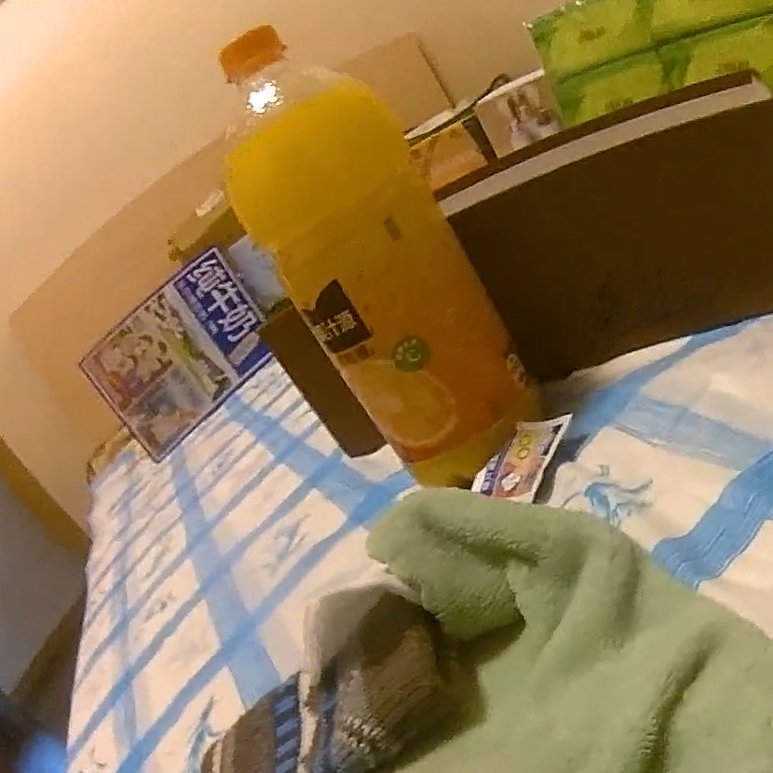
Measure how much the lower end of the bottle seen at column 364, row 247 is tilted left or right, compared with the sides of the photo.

Right by 28°

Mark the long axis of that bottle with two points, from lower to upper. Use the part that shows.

column 490, row 471 and column 252, row 29

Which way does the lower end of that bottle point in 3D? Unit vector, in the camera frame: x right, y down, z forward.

(0.52, 0.84, 0.17)

